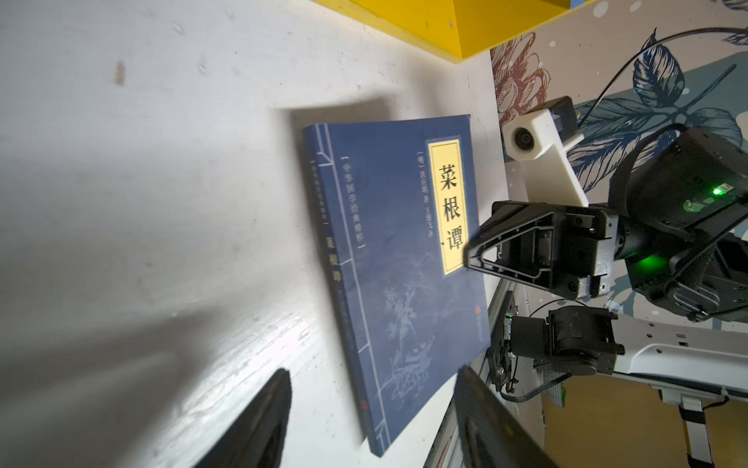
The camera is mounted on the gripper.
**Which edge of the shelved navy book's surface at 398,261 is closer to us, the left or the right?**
left

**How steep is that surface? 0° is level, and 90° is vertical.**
17°

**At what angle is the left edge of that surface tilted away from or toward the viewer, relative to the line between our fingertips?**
toward by 37°

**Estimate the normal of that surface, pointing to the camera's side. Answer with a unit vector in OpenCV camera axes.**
x=0.62, y=0.05, z=-0.78

